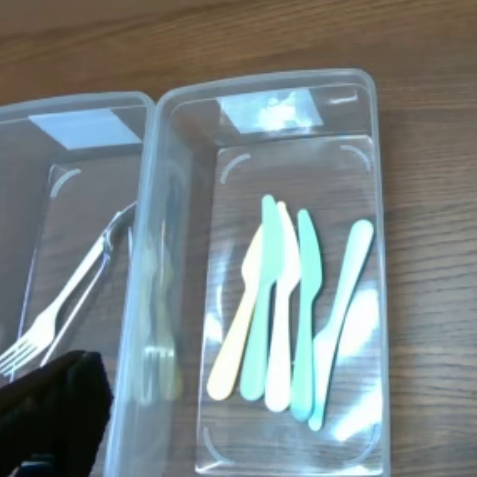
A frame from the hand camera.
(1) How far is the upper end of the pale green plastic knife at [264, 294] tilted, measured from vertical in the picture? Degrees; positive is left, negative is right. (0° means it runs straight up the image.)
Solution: -8
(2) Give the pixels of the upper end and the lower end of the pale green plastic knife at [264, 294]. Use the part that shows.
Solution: [278, 196] and [250, 400]
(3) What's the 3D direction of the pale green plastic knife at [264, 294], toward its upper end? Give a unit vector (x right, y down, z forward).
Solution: [0.14, -0.97, 0.21]
